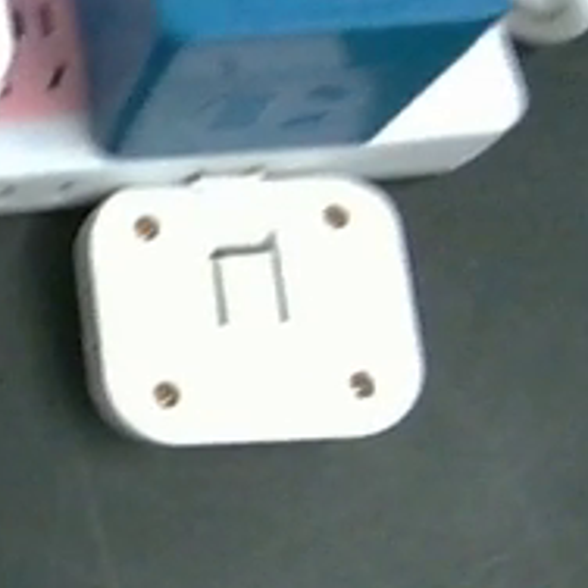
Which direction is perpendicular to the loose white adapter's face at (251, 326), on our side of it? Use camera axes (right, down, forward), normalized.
(0.34, -0.17, -0.93)

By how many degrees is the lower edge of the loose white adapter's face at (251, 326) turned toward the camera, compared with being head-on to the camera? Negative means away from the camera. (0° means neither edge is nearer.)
9

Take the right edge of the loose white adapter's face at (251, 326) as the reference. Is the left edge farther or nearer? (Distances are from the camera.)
Nearer

